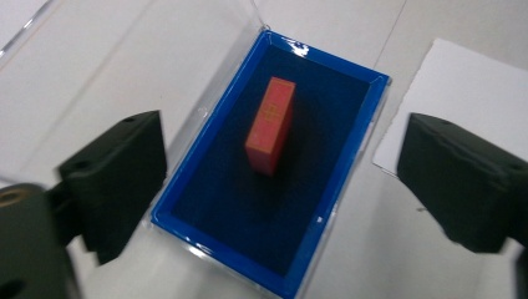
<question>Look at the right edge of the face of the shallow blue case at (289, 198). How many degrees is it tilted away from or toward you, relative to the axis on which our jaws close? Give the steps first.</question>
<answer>Normal (right, down, forward): x=-0.05, y=-0.31, z=-0.95
Line between the fingertips: x=1.00, y=0.00, z=0.00
Result: Toward me by 3°</answer>
